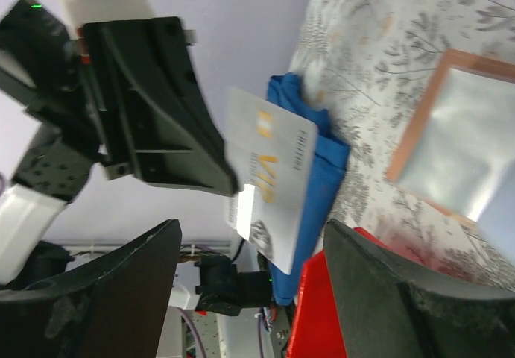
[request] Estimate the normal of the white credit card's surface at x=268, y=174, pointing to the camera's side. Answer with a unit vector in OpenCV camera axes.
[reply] x=-0.73, y=0.32, z=-0.61
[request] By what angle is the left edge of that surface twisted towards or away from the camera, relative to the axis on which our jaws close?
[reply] 47° away from the camera
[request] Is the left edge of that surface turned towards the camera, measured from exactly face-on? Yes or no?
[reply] No
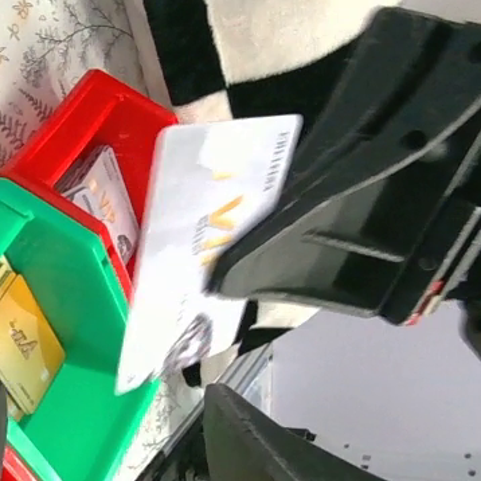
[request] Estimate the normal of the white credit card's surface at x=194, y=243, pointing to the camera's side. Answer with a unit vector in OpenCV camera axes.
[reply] x=0.73, y=0.48, z=-0.49
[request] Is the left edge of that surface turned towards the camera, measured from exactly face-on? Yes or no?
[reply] Yes
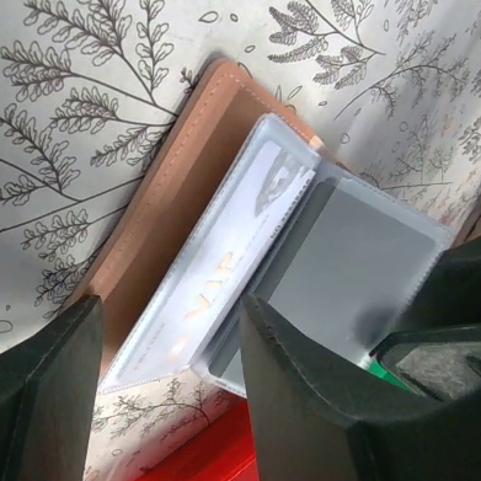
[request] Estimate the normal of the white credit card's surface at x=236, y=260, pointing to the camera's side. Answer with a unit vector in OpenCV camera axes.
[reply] x=0.75, y=0.51, z=-0.42
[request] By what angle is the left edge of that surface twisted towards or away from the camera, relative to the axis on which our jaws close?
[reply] 45° towards the camera
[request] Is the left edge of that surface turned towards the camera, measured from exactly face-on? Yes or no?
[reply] Yes
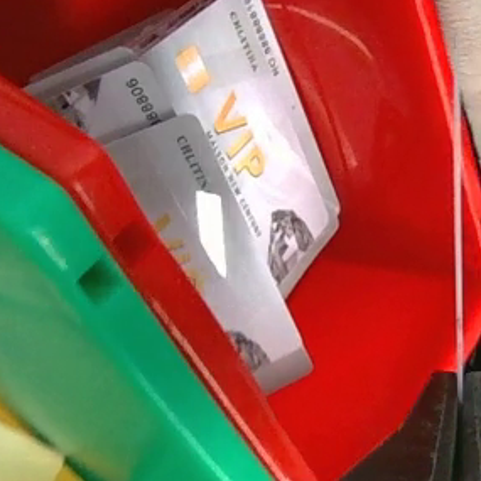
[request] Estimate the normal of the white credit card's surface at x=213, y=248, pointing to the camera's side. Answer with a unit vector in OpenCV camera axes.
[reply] x=0.34, y=0.43, z=-0.84
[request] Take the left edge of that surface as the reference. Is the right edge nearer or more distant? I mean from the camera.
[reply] More distant
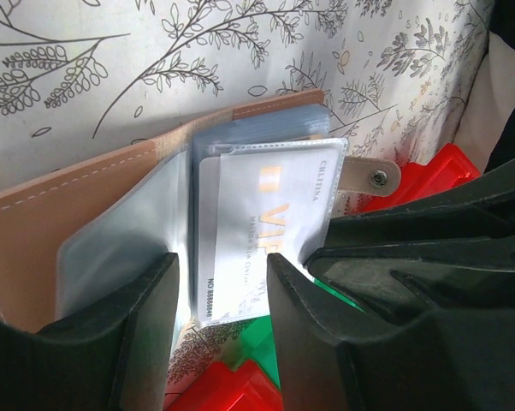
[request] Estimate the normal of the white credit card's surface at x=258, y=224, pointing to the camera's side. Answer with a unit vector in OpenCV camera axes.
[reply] x=0.45, y=0.54, z=-0.72
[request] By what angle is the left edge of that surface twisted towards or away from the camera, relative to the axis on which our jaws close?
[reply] 23° towards the camera
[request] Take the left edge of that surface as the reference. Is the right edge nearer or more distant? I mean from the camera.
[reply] More distant
